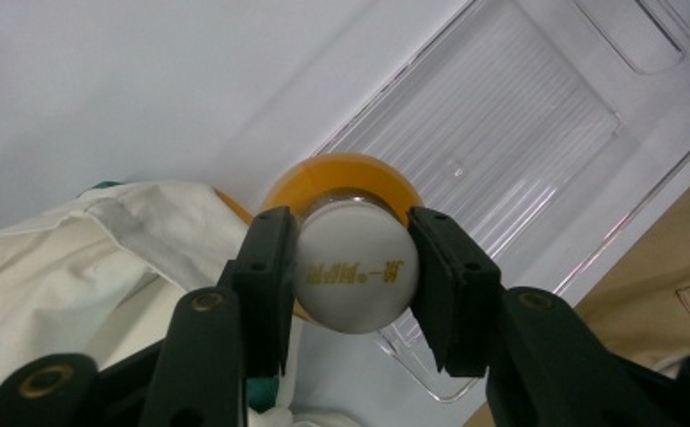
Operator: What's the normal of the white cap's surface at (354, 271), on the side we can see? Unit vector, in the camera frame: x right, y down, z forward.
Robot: [0.10, 0.08, -0.99]
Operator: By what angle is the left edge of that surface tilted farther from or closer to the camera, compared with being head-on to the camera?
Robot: 7° closer to the camera
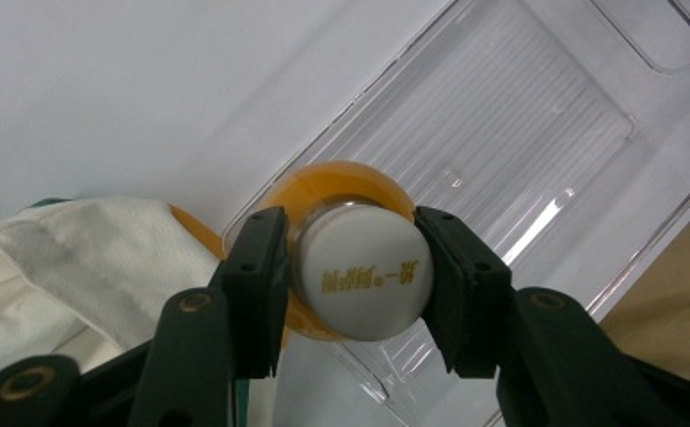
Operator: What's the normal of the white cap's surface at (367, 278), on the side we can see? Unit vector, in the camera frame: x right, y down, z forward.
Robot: [0.15, -0.02, -0.99]
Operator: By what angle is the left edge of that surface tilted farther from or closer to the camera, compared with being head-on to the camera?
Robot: 12° closer to the camera
